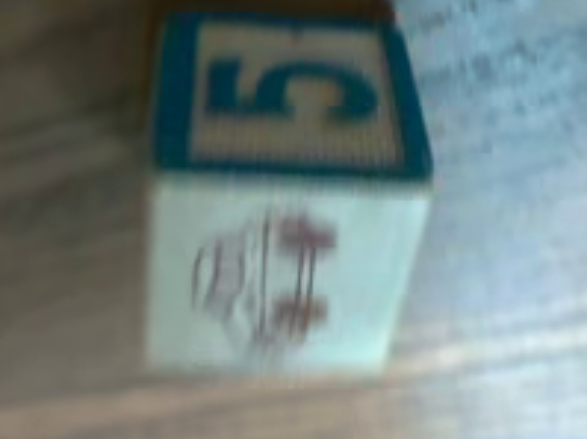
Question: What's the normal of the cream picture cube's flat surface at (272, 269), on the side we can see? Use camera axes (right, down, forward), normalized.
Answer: (0.07, 0.72, -0.69)

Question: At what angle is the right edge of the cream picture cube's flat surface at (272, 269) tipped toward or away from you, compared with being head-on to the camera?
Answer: away by 4 degrees

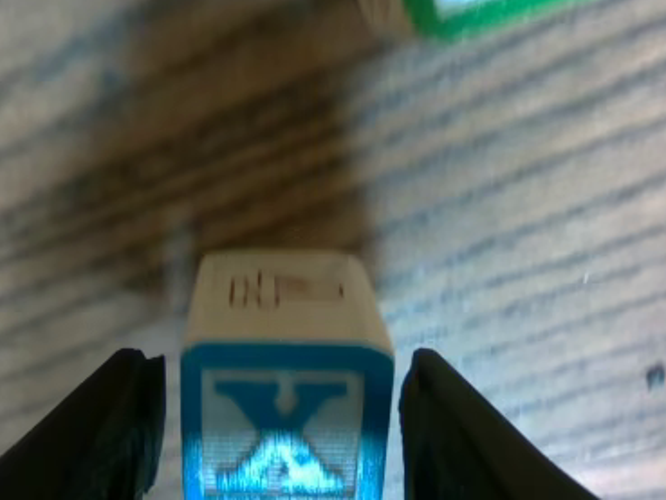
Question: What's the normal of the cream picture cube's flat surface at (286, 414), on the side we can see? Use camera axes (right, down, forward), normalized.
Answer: (0.11, 0.30, -0.95)

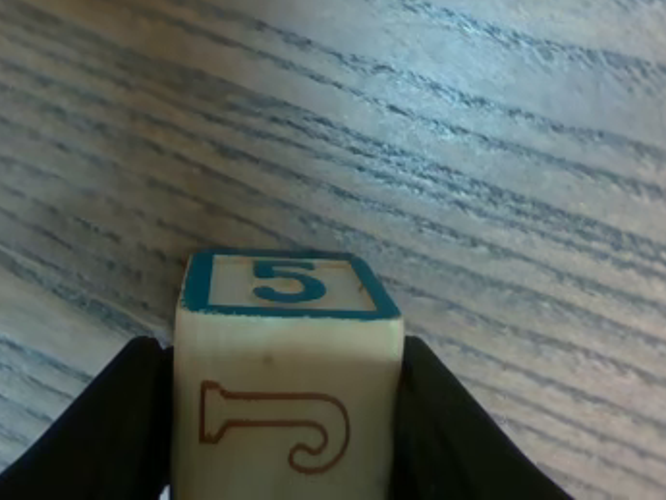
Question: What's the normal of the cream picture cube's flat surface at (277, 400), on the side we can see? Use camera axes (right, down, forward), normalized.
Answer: (0.19, 0.15, -0.97)

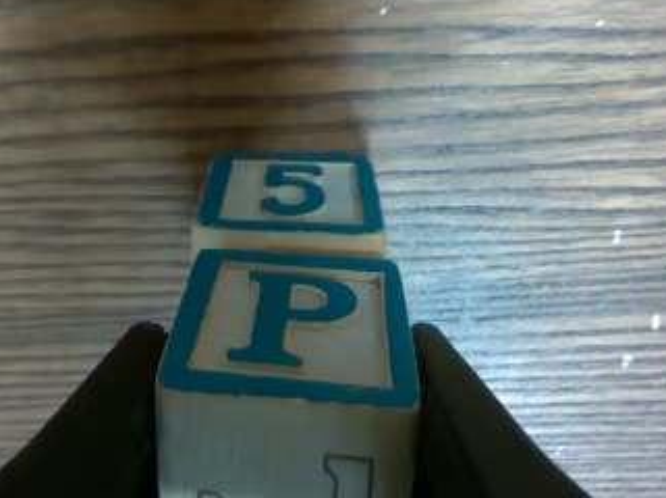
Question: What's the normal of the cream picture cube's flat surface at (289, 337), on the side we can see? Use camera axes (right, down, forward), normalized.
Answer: (0.08, -0.83, -0.55)

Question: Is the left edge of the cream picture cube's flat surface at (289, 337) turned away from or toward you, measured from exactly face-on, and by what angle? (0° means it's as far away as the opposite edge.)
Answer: toward by 4 degrees

